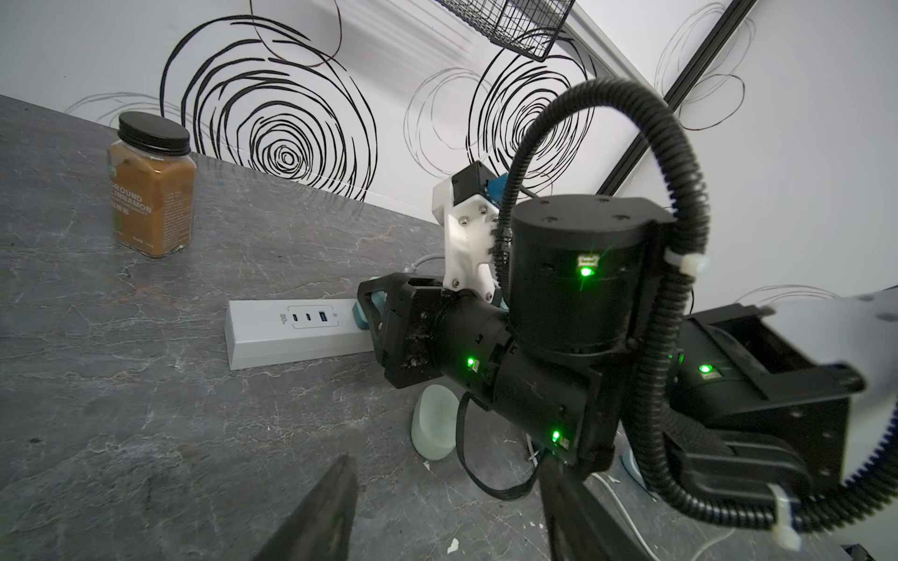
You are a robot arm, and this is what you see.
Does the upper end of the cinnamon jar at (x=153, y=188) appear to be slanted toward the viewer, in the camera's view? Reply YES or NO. YES
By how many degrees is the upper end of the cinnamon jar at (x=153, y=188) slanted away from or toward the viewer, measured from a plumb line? 2° away
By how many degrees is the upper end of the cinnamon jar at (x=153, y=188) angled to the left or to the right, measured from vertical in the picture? 2° right
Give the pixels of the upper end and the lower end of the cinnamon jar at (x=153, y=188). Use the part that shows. (x=155, y=114) and (x=150, y=257)
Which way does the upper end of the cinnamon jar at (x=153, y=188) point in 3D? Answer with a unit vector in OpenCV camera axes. [0.44, -0.79, -0.42]
